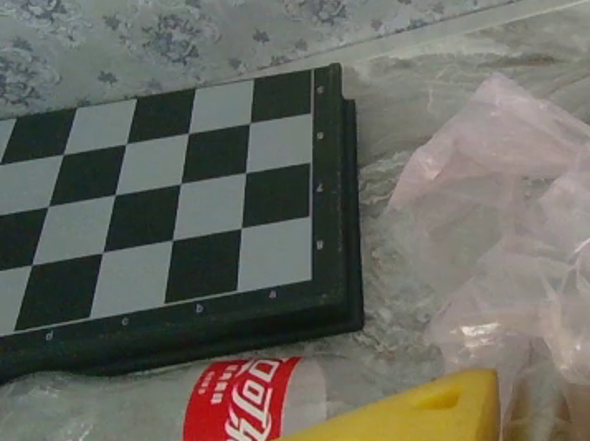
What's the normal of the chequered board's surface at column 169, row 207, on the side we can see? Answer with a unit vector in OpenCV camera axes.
x=-0.33, y=-0.49, z=-0.80
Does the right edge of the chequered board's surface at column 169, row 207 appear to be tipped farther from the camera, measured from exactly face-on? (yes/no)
No
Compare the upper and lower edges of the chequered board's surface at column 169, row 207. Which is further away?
Upper
